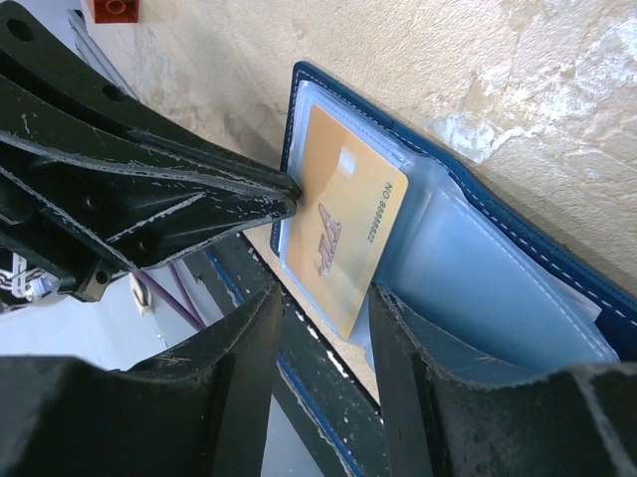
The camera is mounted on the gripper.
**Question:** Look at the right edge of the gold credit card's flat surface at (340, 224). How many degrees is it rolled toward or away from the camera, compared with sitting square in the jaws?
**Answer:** Toward the camera by 54°.

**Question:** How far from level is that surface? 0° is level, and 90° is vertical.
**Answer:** 2°.

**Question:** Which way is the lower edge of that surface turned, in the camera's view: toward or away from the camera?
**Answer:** Away from the camera.

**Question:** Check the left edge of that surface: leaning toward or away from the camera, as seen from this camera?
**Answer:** Away from the camera.

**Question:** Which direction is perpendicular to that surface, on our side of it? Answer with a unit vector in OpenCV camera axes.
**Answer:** (-0.82, 0.25, -0.51)

